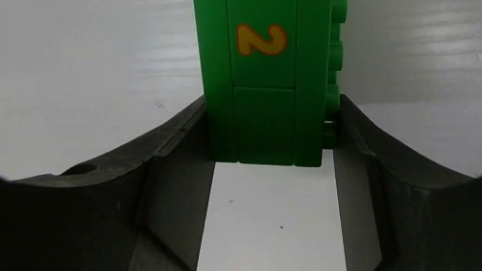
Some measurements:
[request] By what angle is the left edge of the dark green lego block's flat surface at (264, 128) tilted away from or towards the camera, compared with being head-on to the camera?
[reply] away from the camera by 9 degrees
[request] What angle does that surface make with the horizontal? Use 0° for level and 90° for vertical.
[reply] 2 degrees
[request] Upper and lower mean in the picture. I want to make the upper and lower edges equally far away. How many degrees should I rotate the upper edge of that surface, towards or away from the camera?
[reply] turn it away from the camera by 40 degrees
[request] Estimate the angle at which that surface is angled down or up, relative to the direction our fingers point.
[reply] up by 22 degrees
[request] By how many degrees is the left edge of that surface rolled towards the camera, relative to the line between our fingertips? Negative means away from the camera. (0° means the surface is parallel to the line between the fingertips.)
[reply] -4
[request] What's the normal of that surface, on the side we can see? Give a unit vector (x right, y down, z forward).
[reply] [-0.17, 0.65, -0.74]
